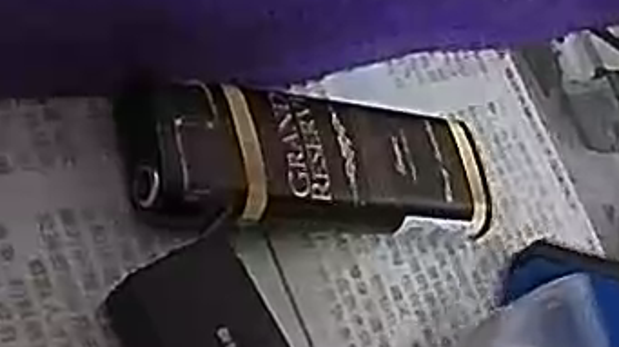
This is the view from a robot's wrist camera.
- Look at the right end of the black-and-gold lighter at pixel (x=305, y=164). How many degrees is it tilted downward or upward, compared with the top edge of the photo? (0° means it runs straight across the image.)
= Downward by 5°
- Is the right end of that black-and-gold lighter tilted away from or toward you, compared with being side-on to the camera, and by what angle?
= Away from me by 43°
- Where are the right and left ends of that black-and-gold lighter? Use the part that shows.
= (x=497, y=180) and (x=109, y=148)
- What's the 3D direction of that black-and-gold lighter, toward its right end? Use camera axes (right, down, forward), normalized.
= [0.75, 0.06, 0.66]
